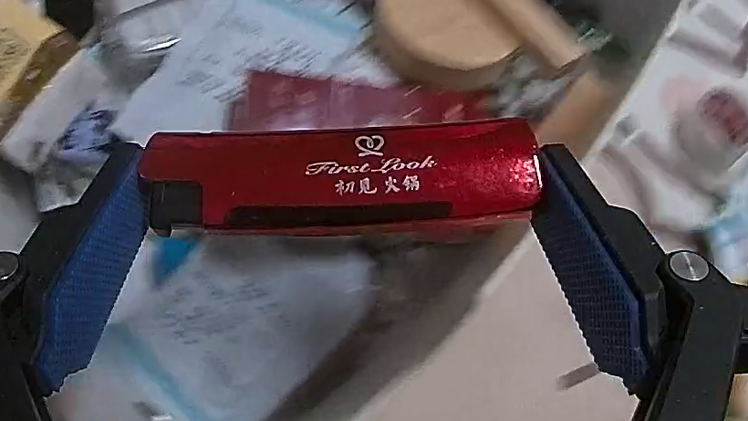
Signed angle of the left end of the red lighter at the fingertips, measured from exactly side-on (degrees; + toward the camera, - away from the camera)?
1
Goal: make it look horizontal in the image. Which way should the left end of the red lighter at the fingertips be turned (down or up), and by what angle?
turn it 3° up
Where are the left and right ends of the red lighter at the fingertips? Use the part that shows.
x=138, y=186 and x=541, y=168
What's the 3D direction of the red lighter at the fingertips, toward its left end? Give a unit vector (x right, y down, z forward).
x=-1.00, y=0.06, z=-0.06
